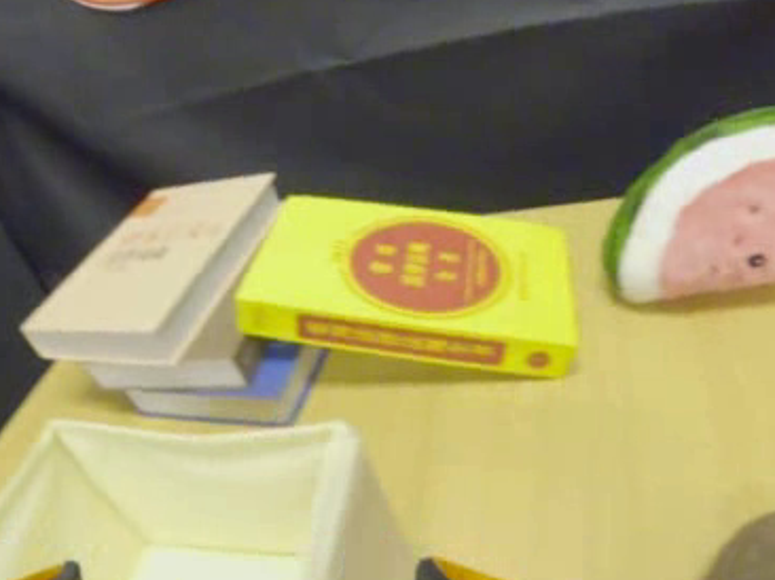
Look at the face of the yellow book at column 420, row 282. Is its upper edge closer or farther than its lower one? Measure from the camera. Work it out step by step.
Normal (right, down, forward): (0.07, -0.74, -0.67)
Result: Farther.
